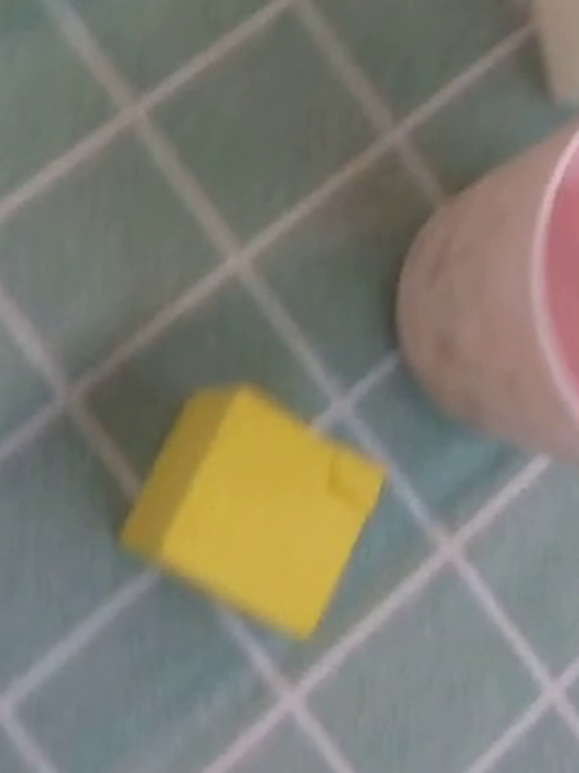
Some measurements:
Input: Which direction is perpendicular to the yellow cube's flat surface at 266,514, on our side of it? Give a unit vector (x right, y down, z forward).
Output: [0.33, -0.02, -0.95]
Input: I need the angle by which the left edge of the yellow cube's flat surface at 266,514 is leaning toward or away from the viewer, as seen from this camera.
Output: toward the viewer by 18 degrees
